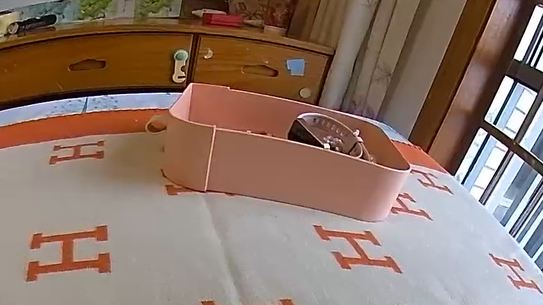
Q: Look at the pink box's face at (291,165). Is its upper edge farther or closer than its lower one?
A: closer
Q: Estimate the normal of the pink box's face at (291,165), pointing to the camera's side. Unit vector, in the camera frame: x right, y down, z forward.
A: x=0.03, y=0.37, z=-0.93
